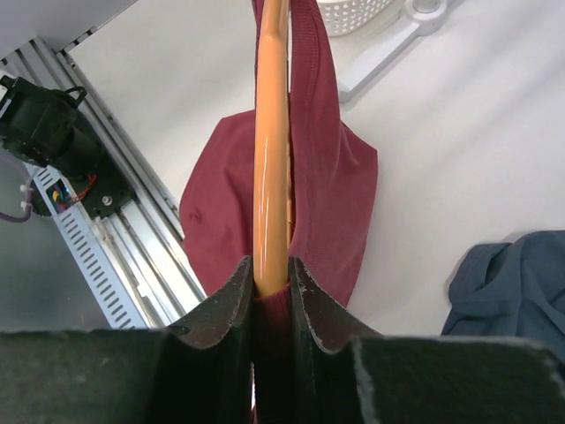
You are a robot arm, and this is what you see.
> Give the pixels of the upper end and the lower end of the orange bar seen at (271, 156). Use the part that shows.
(272, 0) and (270, 295)
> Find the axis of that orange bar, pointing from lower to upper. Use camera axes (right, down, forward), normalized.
(-0.01, -0.95, 0.31)
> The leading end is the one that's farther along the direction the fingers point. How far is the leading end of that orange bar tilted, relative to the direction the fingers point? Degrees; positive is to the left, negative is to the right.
1
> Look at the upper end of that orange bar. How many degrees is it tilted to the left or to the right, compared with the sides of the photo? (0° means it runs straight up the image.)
0 degrees
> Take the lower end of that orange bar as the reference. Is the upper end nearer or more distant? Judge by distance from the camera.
more distant
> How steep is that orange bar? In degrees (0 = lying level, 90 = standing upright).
1 degree
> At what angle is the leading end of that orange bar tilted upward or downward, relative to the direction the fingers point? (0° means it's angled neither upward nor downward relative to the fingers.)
upward by 22 degrees
